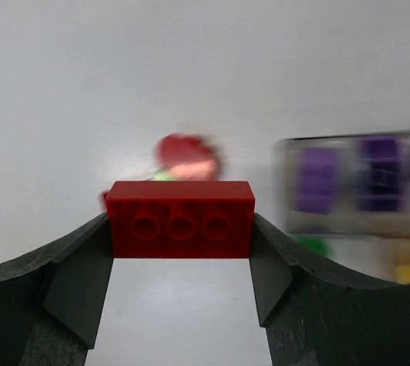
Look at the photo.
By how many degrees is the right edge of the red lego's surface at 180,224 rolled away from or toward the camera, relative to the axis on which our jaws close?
0 deg

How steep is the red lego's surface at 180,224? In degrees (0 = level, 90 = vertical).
29 deg

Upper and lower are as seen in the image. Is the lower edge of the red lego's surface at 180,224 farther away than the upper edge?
Yes

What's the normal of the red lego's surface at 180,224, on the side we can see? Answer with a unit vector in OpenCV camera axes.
(0.03, 0.43, -0.90)

